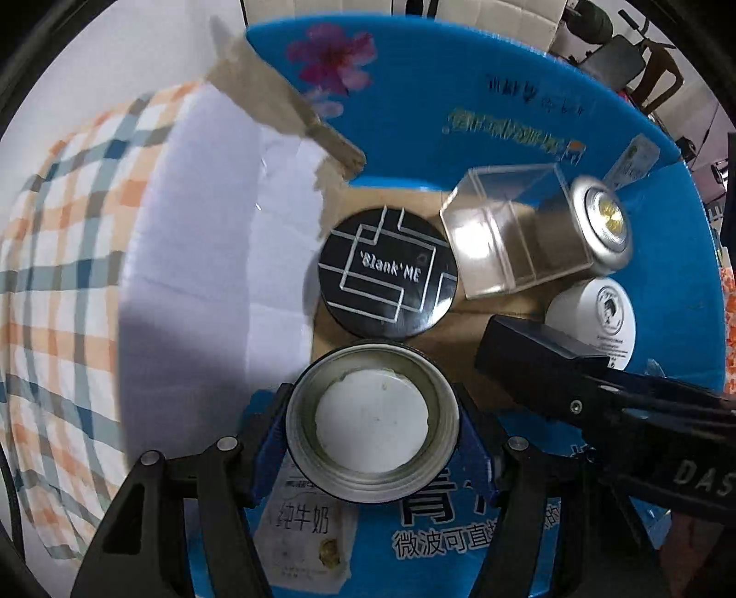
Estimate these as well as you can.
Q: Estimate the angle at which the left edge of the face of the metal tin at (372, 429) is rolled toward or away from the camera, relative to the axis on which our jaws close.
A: away by 3 degrees
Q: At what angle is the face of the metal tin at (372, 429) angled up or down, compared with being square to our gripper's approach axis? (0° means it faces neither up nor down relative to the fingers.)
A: up by 29 degrees
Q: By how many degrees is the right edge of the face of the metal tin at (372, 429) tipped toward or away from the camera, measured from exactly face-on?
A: toward by 1 degree
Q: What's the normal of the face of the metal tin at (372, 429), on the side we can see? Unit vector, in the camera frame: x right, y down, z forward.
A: (-0.04, -0.29, -0.96)
